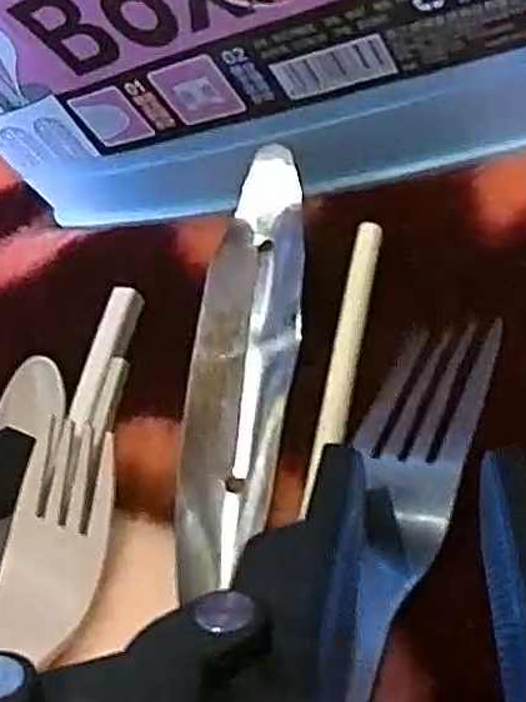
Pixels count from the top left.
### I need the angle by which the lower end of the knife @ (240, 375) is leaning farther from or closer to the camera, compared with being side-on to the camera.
closer by 25°

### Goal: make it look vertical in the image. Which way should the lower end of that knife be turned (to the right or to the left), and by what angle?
turn it right by 9°

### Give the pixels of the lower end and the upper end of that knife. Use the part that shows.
(207, 605) and (283, 146)

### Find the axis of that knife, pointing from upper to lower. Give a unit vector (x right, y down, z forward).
x=-0.15, y=0.89, z=-0.42

